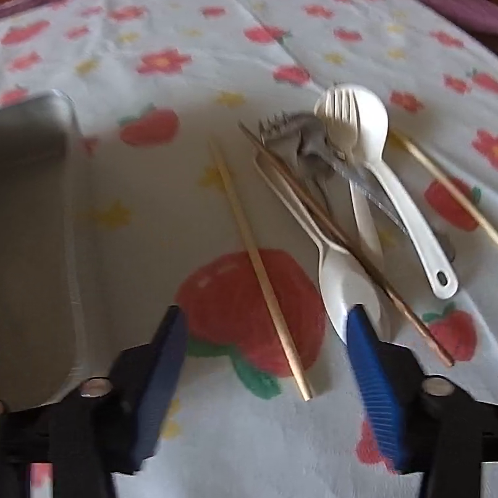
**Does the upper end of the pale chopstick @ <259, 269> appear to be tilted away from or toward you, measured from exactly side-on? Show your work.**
Ends: upper <211, 137>; lower <309, 400>
Axis, lower to upper (right, down, forward): x=-0.29, y=-0.79, z=0.54
Result: Away from me

